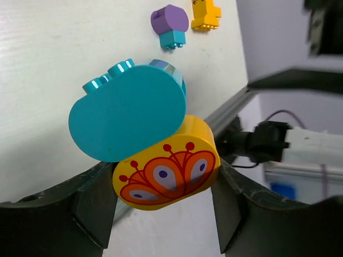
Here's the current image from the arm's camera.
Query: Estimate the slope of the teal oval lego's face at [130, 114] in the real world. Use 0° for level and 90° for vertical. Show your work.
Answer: Normal (right, down, forward): (0.00, 0.37, -0.93)
Up: (0.77, 0.01, -0.64)
Result: 54 degrees
